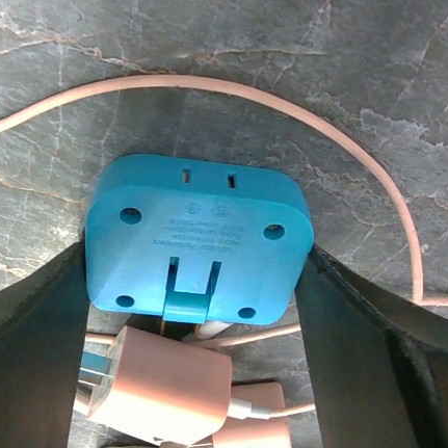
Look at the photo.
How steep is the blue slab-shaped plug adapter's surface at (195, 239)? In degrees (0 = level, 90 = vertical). 2°
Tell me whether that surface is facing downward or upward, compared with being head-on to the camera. down
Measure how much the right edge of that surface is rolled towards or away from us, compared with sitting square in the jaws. 0°
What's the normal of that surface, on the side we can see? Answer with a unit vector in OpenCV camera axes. (0.04, 0.63, -0.77)
